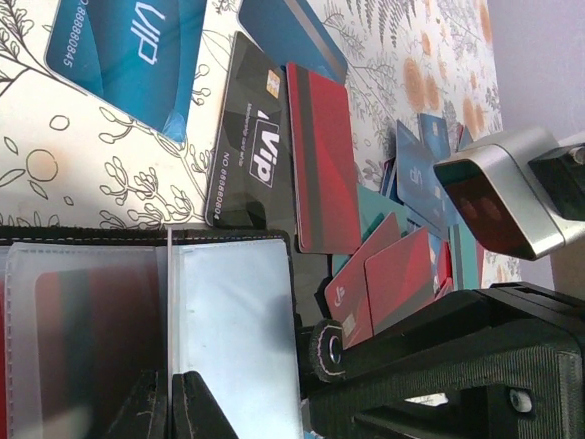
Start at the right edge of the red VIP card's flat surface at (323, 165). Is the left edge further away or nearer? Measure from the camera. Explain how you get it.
Normal (right, down, forward): (0.82, -0.12, -0.57)
Result: Nearer

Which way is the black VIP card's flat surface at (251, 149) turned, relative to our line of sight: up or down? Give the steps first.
Normal (right, down, forward): (0.83, -0.13, -0.54)
Result: Up

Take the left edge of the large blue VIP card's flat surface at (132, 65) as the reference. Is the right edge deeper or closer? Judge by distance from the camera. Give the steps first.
Normal (right, down, forward): (0.85, -0.11, -0.52)
Result: Deeper

